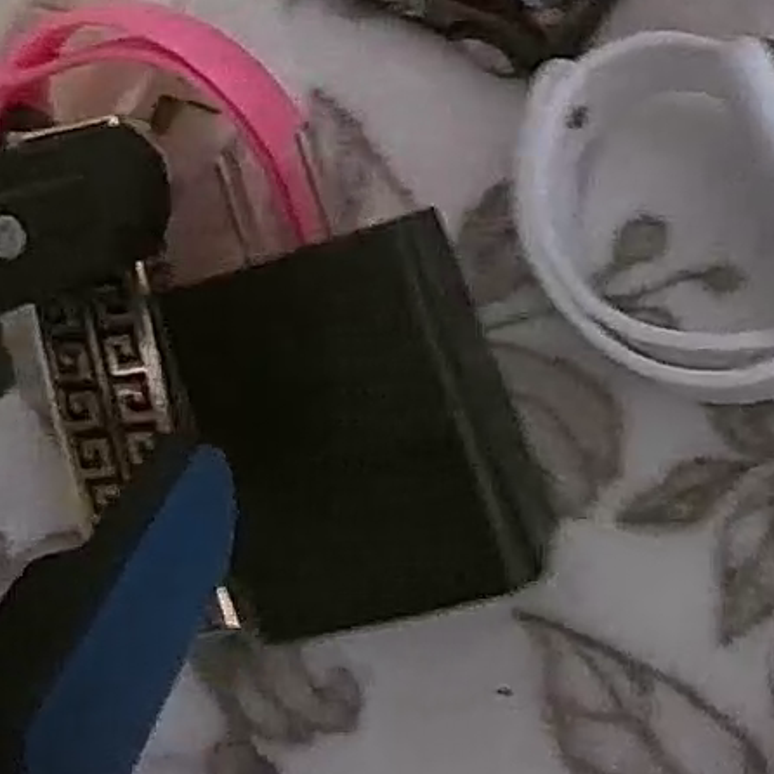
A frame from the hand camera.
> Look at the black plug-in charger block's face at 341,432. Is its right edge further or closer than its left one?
Closer.
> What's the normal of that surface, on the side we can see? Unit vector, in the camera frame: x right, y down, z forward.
x=-0.36, y=0.08, z=-0.93
